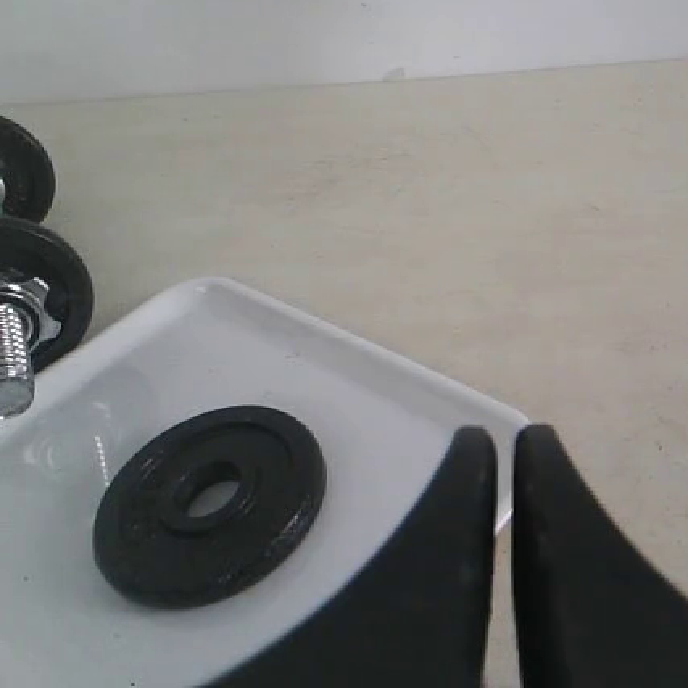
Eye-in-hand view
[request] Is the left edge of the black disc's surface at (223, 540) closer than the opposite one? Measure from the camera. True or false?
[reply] false
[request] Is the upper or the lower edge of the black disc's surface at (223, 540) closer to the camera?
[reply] the lower edge
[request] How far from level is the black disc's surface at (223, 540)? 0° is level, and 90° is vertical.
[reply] 2°
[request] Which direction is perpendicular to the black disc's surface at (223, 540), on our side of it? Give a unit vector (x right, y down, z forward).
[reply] x=-0.23, y=-0.75, z=-0.63
